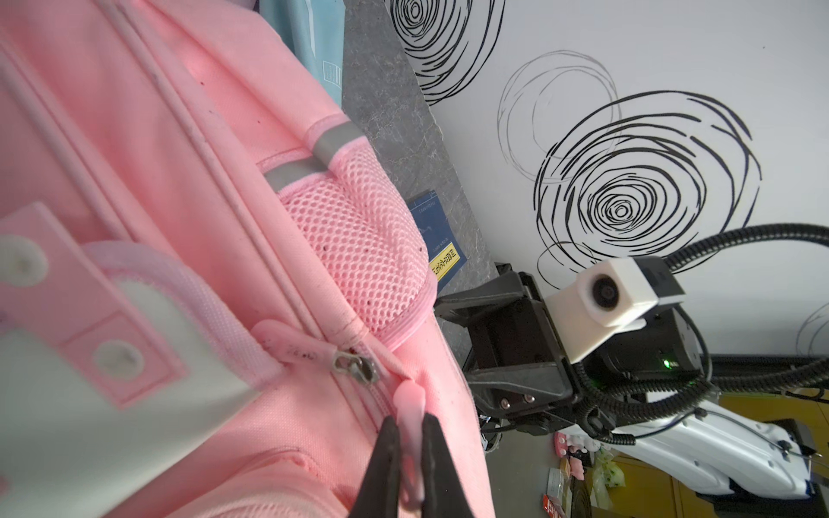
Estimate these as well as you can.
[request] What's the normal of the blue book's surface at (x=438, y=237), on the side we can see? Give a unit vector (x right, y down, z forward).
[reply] x=0.71, y=-0.27, z=-0.65
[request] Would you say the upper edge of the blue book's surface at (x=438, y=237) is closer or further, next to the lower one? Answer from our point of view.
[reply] further
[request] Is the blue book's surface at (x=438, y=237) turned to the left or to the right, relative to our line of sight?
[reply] to the right
